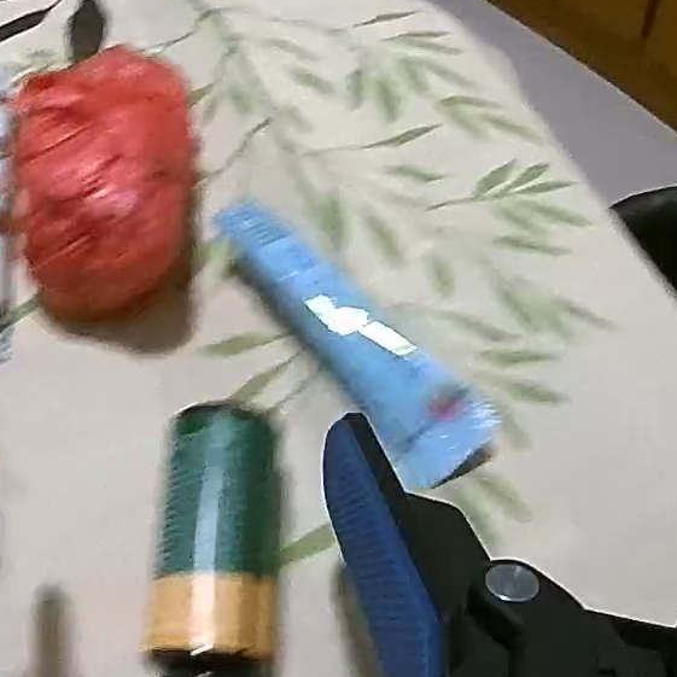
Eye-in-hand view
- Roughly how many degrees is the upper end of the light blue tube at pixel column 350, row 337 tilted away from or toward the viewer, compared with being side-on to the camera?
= Away from the viewer by 21 deg.
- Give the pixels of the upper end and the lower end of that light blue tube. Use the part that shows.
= column 224, row 208 and column 472, row 469
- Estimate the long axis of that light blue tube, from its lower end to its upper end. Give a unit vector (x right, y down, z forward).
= (-0.65, -0.68, 0.35)
